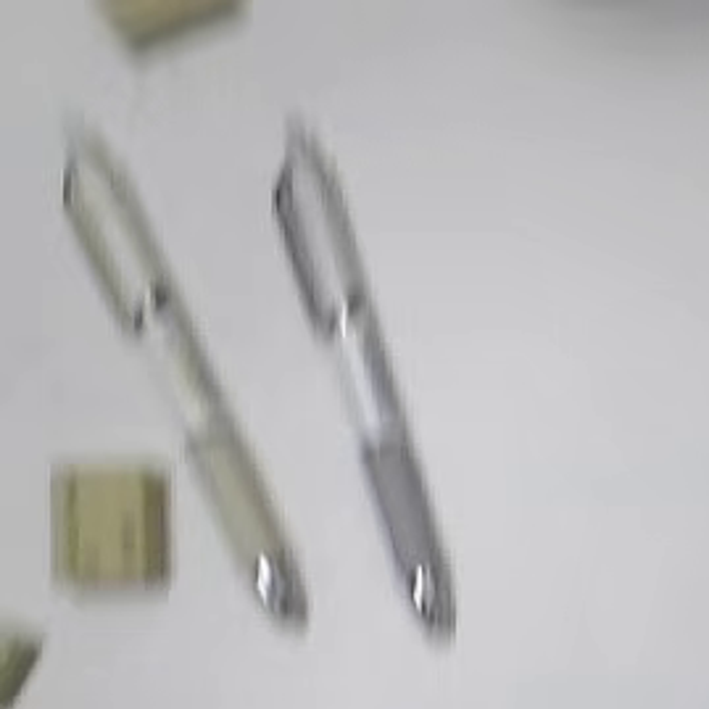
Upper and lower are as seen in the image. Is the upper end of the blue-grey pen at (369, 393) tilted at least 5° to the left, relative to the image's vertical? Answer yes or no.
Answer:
Yes
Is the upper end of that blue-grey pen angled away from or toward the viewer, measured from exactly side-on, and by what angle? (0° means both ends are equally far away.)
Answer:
Away by 17°
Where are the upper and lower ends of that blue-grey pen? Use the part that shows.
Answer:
(287, 126) and (443, 637)
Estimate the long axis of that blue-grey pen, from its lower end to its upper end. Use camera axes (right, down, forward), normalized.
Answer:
[-0.24, -0.92, 0.32]
